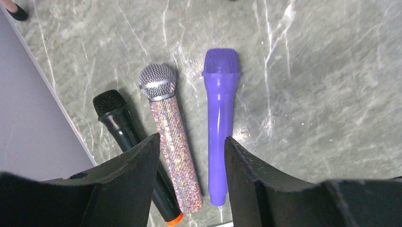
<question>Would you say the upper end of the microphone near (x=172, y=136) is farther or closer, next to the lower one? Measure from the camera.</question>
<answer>closer</answer>
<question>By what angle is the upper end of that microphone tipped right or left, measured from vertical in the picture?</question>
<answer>left by 16 deg</answer>
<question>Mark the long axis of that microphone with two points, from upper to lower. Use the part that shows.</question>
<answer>(x=151, y=64) and (x=194, y=212)</answer>
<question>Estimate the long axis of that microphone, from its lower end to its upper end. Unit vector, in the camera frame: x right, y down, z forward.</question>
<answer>[-0.23, -0.94, -0.25]</answer>
